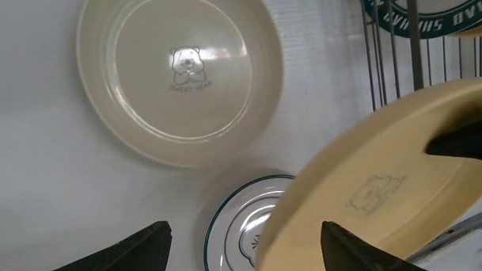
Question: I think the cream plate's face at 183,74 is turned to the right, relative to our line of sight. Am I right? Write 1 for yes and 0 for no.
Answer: 1

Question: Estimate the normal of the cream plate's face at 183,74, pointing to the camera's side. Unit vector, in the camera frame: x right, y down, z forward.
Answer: [0.38, 0.00, -0.93]

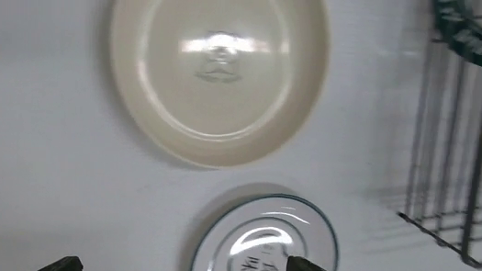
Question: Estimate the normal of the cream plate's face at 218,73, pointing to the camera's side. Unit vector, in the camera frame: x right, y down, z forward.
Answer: [0.41, 0.04, -0.91]

